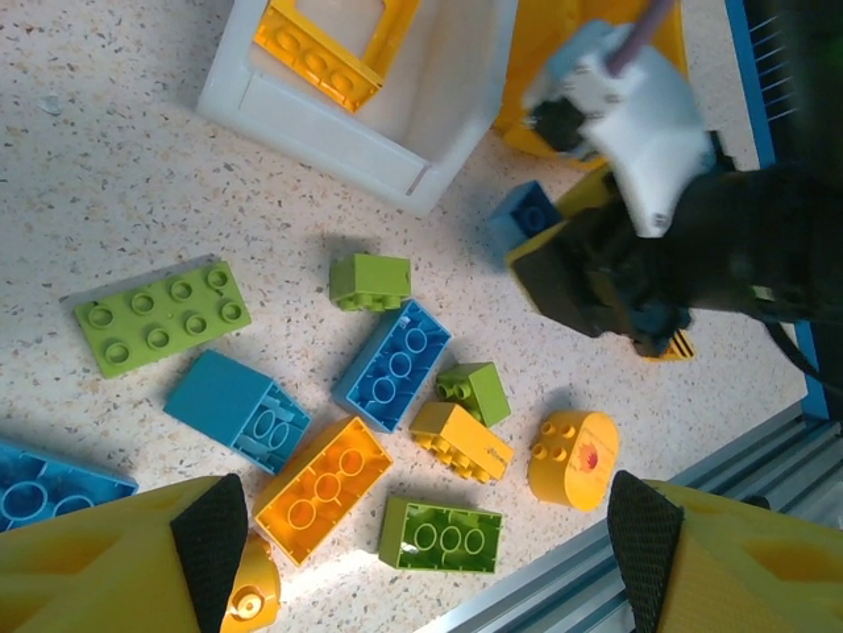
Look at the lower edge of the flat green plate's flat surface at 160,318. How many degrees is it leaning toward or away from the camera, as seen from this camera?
8° toward
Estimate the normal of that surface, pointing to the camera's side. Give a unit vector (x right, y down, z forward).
(0.52, -0.14, -0.84)
